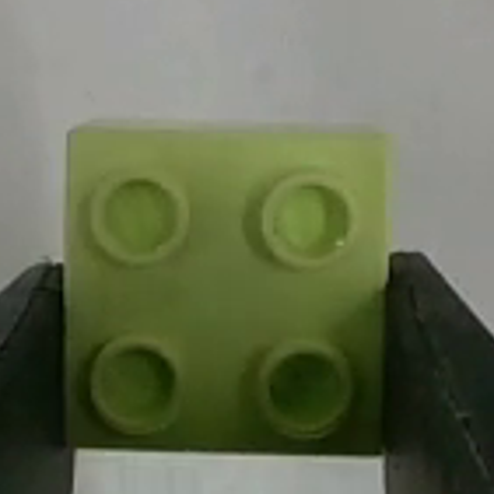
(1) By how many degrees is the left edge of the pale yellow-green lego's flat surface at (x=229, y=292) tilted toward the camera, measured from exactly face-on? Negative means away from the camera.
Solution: 2
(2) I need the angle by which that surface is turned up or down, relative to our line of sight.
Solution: Down by 4 deg.
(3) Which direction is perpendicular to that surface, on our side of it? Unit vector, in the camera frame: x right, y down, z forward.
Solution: x=0.04, y=0.03, z=-1.00
